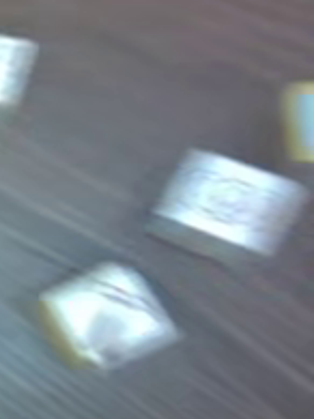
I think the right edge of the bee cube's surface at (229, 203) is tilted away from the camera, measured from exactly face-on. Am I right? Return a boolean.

True

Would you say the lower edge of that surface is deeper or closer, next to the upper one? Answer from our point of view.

Closer.

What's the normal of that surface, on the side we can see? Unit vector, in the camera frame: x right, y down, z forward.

[0.31, -0.15, -0.94]

